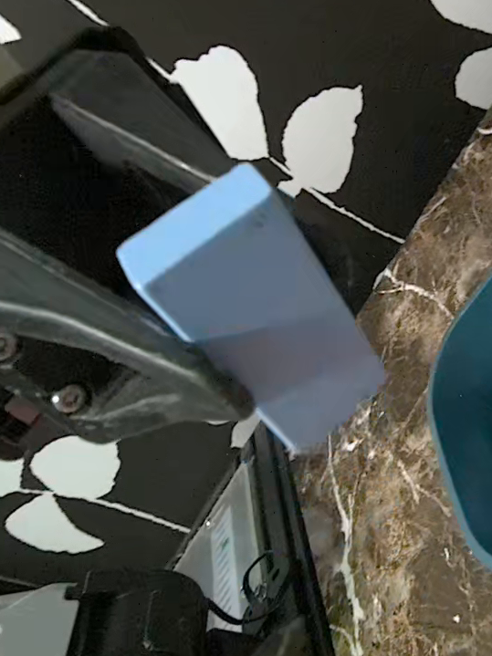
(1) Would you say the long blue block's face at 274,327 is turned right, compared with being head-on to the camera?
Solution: yes
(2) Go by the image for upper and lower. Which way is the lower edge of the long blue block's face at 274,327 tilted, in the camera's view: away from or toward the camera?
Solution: away
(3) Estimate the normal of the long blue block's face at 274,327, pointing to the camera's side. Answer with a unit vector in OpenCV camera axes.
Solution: [0.19, 0.52, -0.83]
